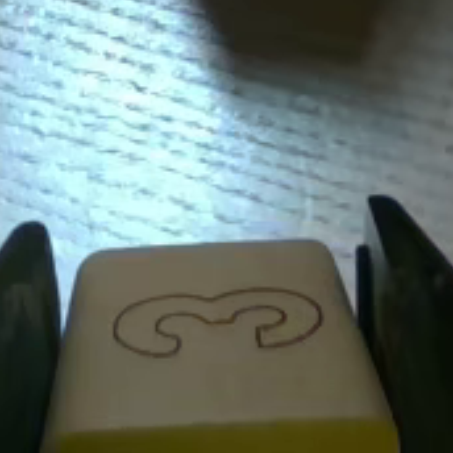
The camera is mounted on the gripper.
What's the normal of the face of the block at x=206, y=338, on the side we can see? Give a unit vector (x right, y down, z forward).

x=0.00, y=-0.81, z=-0.59

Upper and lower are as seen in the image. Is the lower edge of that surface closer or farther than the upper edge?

Closer

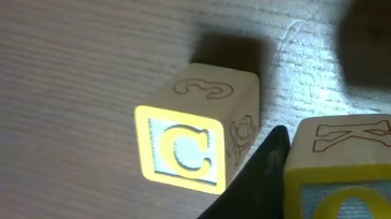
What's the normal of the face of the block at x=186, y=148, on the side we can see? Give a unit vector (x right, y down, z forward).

x=-0.46, y=0.51, z=-0.72

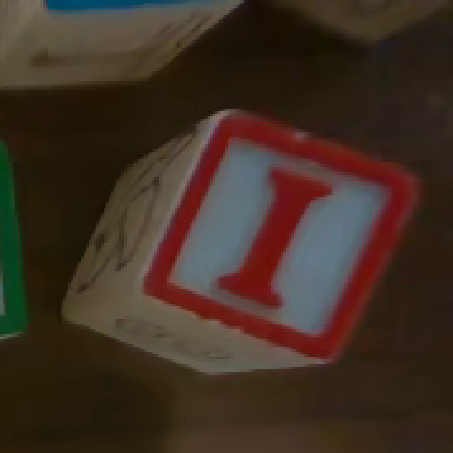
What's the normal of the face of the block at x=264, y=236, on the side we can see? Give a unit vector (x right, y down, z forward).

x=0.47, y=-0.18, z=-0.86

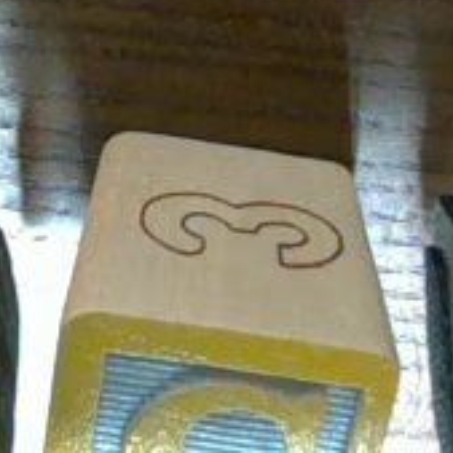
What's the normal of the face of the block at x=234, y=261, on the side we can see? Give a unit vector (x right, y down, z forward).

x=0.13, y=-0.77, z=-0.62

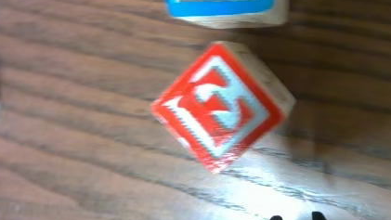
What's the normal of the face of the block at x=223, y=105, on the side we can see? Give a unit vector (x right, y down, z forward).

x=-0.40, y=0.15, z=-0.90

